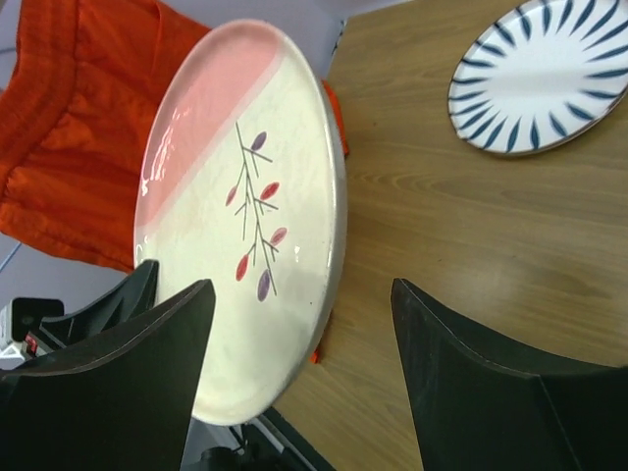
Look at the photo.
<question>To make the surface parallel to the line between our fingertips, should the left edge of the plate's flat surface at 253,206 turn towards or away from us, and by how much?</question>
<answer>Turn it 48° towards us</answer>
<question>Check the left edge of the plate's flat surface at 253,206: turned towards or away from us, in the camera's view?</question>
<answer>Away</answer>
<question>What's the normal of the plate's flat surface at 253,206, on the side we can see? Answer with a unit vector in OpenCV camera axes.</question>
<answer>(-0.75, -0.06, -0.66)</answer>
